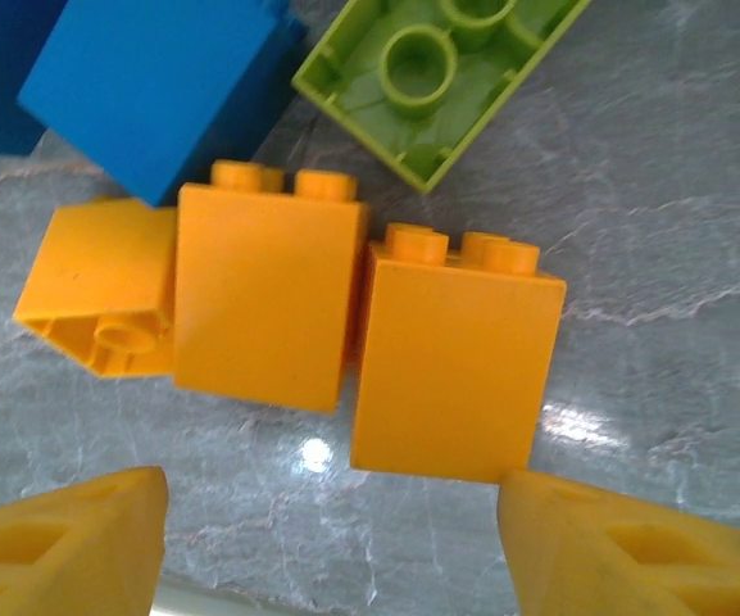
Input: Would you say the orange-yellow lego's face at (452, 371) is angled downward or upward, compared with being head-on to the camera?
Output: Downward.
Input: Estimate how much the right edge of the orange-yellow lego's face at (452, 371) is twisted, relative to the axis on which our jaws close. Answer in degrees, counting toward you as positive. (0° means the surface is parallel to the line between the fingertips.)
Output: 1
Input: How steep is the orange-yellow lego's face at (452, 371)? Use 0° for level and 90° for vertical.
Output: 7 degrees.
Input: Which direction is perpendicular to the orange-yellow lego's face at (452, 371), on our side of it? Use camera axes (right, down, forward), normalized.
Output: x=0.04, y=0.23, z=-0.97
